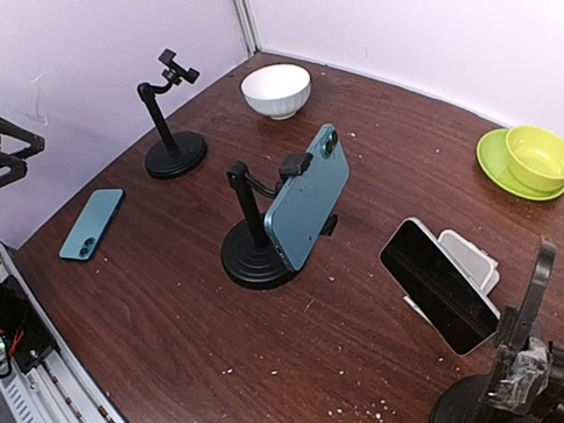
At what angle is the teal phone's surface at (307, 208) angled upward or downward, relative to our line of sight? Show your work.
Normal (right, down, forward): (0.83, 0.07, -0.56)
Result: 7 degrees down
